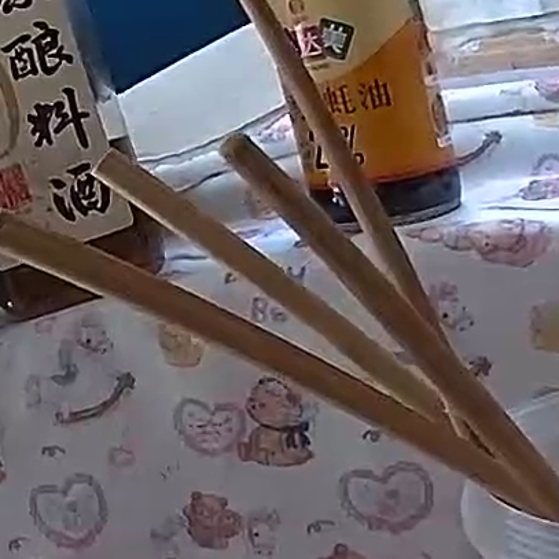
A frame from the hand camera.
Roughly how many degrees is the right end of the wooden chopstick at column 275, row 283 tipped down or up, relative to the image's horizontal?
37° down.
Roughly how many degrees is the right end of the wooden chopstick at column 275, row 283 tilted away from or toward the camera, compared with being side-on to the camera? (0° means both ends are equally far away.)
6° away from the camera.
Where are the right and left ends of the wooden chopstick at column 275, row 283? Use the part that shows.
column 443, row 417 and column 101, row 158
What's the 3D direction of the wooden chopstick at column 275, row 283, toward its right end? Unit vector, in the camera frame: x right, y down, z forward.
(0.78, 0.61, 0.10)
